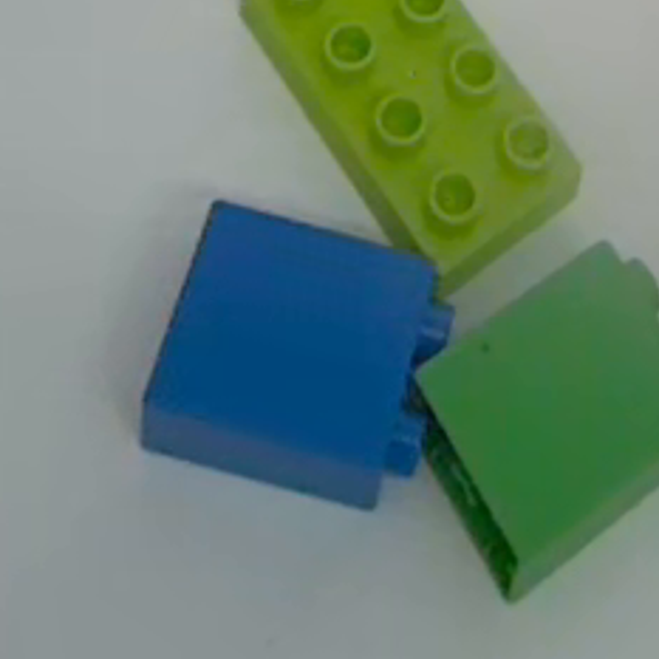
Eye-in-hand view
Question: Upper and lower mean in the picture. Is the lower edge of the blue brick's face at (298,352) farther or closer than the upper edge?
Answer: Closer

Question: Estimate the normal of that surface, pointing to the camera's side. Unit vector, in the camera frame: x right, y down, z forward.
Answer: (0.07, -0.42, -0.90)

